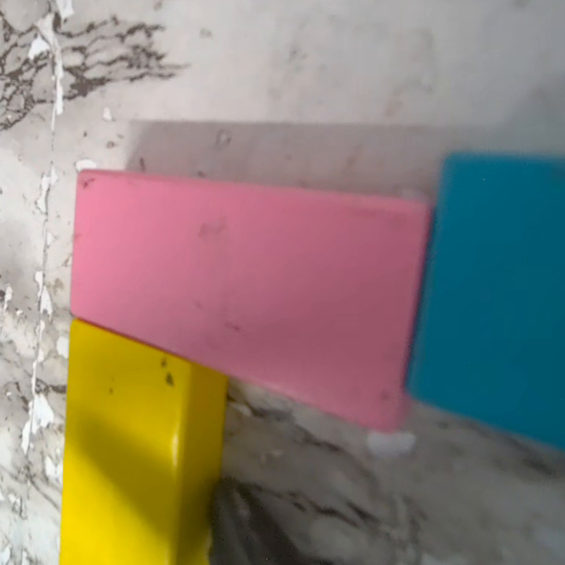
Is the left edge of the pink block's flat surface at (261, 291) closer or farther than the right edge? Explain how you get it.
Normal (right, down, forward): (-0.37, 0.13, -0.92)
Result: Farther.
